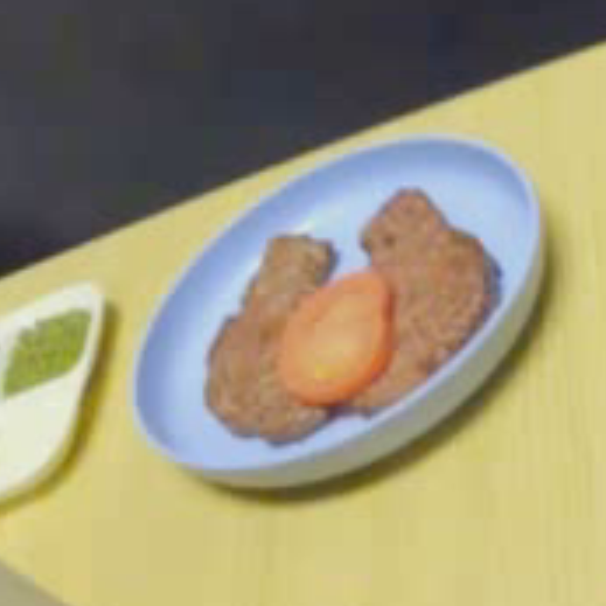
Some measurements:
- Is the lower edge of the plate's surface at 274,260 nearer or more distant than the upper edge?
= Nearer
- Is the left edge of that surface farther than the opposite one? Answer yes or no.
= Yes
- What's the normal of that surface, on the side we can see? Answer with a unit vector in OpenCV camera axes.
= (-0.51, -0.65, -0.57)
